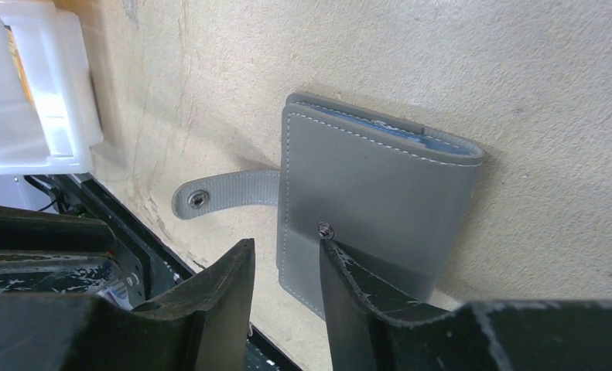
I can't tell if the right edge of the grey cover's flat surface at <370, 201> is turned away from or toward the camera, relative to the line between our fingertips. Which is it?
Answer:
Toward.
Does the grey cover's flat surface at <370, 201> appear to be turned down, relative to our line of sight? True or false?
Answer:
True.
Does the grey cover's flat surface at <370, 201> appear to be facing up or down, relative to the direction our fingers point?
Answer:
Up.
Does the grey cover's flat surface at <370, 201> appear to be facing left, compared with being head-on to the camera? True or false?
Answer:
True.
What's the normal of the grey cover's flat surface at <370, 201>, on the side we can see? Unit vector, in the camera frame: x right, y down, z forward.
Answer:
(-0.62, 0.35, -0.70)
